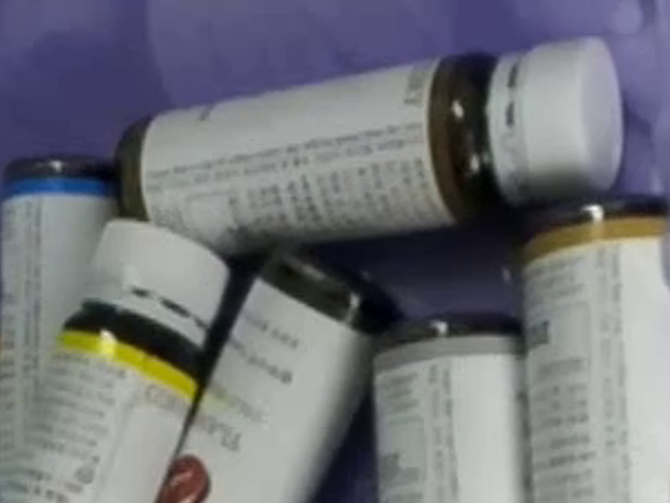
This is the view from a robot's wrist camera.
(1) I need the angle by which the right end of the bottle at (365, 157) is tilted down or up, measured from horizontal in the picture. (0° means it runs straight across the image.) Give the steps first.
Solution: Ends: right (622, 112); left (120, 201)
Result: 10° up
